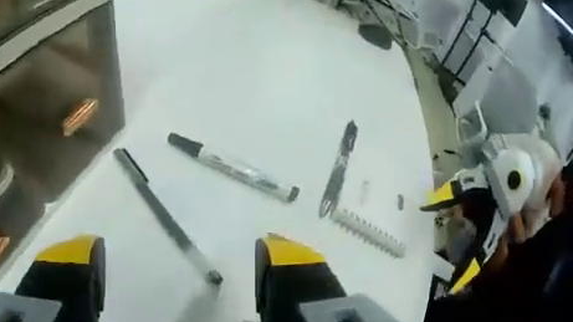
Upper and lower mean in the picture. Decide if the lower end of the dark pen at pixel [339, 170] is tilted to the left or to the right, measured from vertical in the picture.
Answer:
Left.
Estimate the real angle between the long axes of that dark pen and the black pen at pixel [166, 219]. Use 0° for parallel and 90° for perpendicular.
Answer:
73°.
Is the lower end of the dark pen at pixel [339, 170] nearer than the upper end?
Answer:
Yes.
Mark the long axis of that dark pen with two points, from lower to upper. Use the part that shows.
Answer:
[323, 217] and [352, 120]
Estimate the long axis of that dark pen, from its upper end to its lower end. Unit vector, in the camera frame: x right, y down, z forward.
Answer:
(-0.36, 0.67, -0.66)
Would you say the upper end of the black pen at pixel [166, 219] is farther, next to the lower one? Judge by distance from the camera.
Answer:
Yes.
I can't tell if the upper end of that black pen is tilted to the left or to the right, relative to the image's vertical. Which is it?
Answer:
Left.
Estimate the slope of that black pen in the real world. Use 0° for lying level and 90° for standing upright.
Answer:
0°.
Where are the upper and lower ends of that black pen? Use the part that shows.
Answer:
[117, 148] and [218, 286]
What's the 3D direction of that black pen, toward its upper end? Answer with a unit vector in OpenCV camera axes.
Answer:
(-0.70, -0.70, 0.11)
